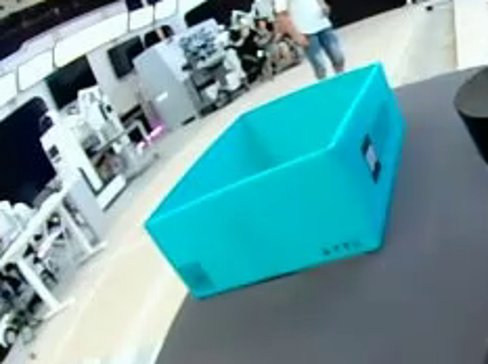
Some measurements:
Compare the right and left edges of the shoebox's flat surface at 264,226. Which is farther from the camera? Left
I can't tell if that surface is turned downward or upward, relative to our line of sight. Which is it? Down
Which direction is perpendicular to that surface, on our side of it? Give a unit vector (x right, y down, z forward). x=-0.34, y=0.51, z=-0.79
